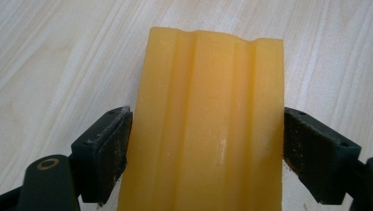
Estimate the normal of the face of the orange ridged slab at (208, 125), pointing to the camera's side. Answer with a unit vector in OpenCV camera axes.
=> [-0.01, -0.24, -0.97]
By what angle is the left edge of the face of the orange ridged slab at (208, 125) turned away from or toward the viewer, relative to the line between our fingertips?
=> away by 1 deg
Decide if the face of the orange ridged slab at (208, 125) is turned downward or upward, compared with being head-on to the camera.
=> up
